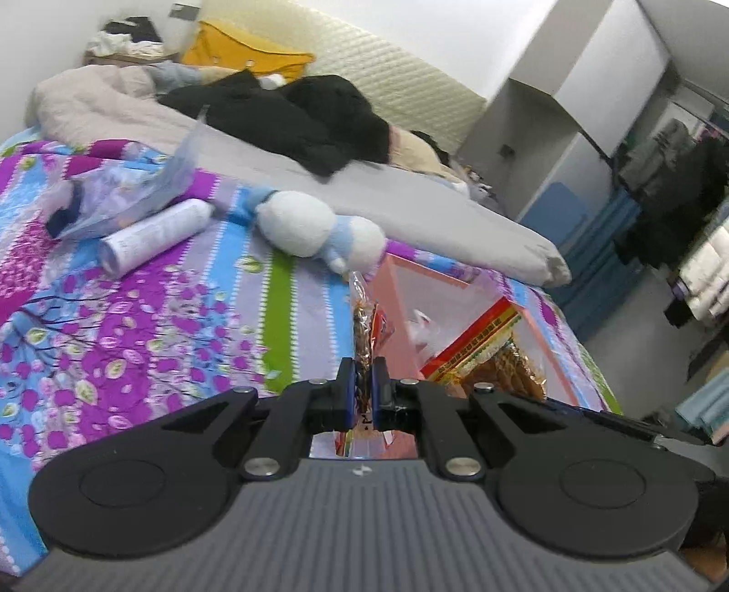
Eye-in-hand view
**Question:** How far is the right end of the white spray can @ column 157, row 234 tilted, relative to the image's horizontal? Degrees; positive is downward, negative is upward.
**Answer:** -28

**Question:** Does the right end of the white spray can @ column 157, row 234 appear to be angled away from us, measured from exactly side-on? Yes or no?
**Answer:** yes

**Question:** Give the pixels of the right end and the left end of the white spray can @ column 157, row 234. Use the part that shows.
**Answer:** column 214, row 206 and column 102, row 266

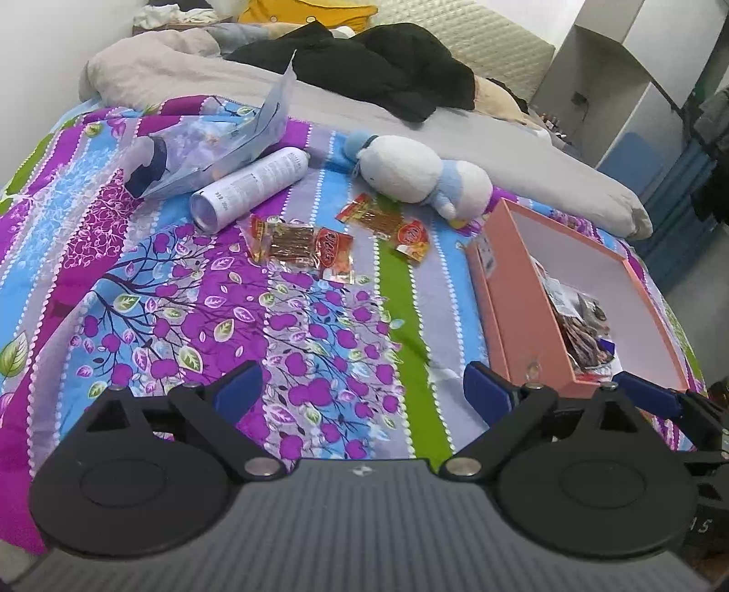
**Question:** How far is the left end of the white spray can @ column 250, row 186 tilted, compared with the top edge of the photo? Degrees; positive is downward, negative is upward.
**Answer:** 29

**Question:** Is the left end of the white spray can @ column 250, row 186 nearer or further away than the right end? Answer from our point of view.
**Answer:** nearer

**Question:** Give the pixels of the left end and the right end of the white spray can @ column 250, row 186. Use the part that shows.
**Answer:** column 193, row 220 and column 309, row 155

